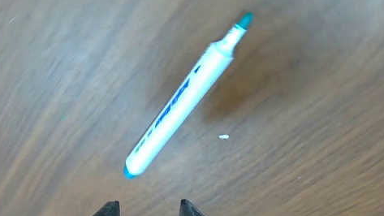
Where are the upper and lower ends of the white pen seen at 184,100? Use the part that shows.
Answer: 251,13 and 125,176
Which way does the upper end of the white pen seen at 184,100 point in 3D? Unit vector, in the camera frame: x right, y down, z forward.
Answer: (0.59, -0.74, -0.32)
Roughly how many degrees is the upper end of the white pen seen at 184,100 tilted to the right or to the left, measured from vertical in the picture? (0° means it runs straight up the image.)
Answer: 38 deg right.
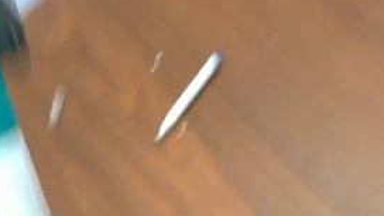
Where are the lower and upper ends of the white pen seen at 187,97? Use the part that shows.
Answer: 155,140 and 220,52
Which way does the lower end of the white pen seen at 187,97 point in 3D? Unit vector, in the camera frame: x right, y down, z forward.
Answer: (-0.58, 0.78, -0.24)
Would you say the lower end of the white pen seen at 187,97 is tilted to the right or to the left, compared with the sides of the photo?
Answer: Left.
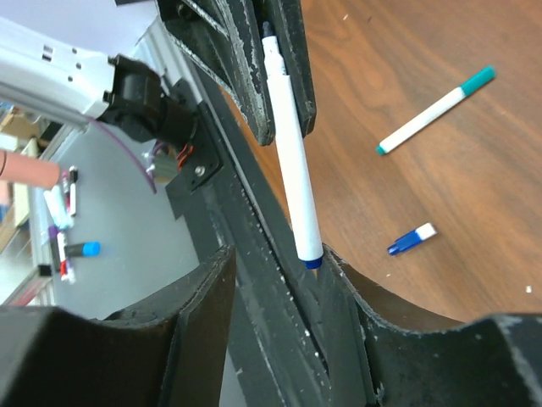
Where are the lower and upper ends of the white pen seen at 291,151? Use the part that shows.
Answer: 313,268 and 268,21
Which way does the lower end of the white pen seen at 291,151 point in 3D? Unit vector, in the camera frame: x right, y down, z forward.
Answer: (0.20, 0.94, 0.27)
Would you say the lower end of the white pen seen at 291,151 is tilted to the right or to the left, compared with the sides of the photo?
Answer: Right.
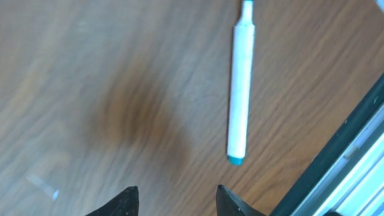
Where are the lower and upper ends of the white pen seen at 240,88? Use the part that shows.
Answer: 234,164 and 246,0
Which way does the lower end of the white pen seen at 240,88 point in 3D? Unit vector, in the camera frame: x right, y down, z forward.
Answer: (0.00, 0.99, 0.17)
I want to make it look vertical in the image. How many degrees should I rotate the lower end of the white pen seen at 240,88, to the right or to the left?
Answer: Turn it 4 deg right.
